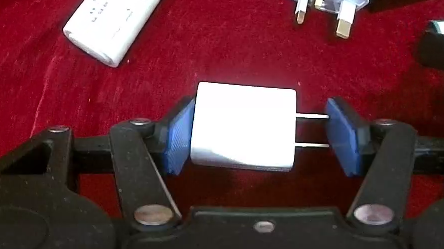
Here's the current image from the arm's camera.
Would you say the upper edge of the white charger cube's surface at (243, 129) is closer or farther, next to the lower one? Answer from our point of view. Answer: farther
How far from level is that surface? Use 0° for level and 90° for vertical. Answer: 9°
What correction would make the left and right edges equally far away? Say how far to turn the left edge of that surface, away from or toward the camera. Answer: turn it away from the camera by 4°
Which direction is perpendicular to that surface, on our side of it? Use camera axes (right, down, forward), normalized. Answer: x=0.01, y=-0.34, z=-0.94
